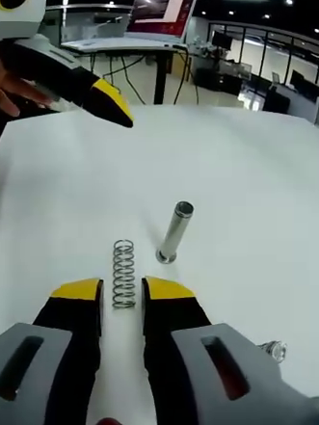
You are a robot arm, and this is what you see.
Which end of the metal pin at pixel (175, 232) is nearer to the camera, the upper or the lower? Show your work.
Ends: lower (162, 263); upper (187, 201)
Axis, upper to lower (right, down, forward): (-0.16, 0.64, 0.75)
Result: The upper end.
